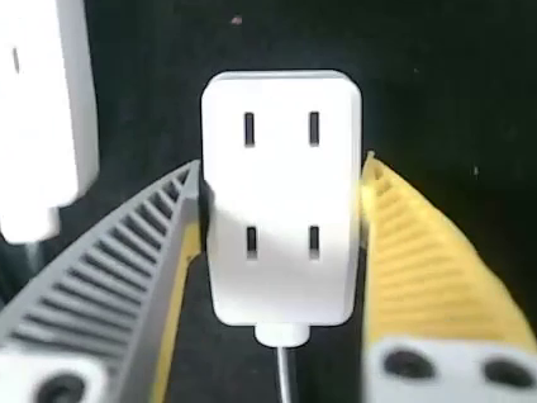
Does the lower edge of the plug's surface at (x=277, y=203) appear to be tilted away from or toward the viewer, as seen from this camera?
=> Away.
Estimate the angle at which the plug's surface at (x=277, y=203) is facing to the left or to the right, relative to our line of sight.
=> Left by 1°.
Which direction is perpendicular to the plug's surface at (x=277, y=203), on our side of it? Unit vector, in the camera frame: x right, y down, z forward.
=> x=-0.04, y=0.26, z=-0.96
